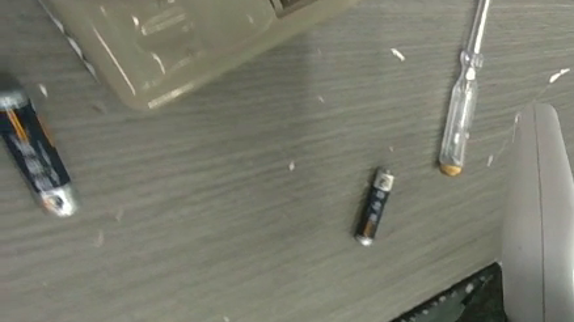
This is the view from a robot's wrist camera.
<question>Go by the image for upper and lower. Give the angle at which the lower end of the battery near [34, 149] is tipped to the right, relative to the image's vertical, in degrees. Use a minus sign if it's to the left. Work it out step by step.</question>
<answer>Ends: lower [64, 217]; upper [1, 76]
Result: 24</answer>
